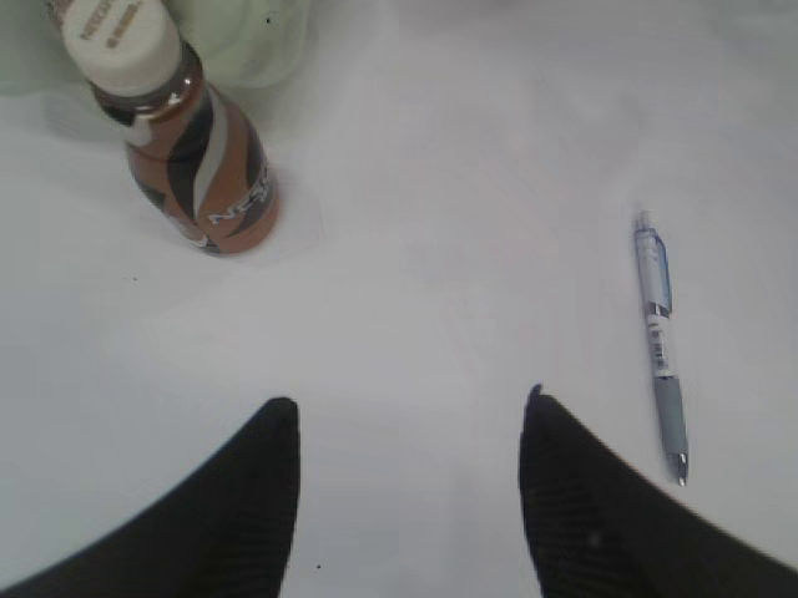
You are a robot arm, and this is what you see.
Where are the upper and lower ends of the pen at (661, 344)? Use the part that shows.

(645, 211) and (679, 485)

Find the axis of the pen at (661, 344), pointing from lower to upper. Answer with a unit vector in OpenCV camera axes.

(-0.02, -0.98, 0.21)

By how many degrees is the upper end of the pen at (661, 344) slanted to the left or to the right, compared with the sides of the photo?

left by 7 degrees

